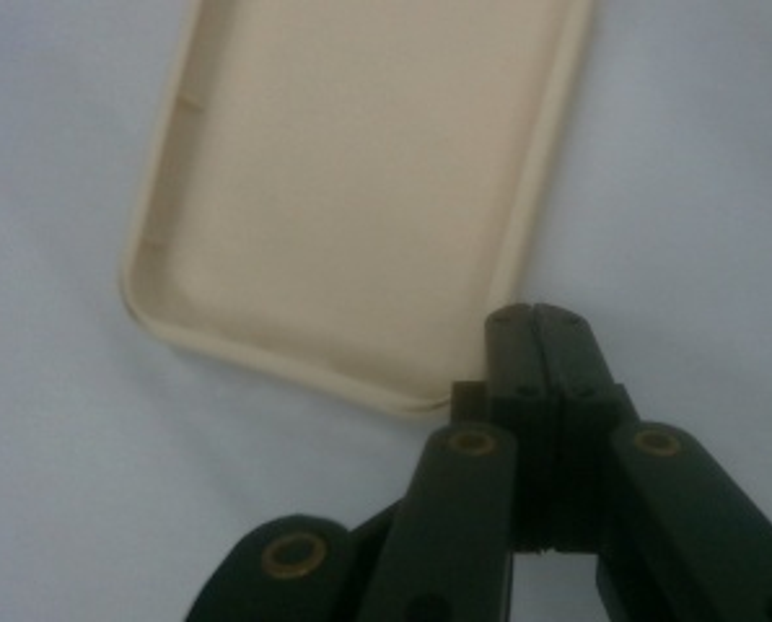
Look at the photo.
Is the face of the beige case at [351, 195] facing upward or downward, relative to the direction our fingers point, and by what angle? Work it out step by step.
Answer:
Normal (right, down, forward): [-0.34, -0.04, -0.94]
Fingers: [0.15, -0.31, 0.94]
Result: 20 degrees up.
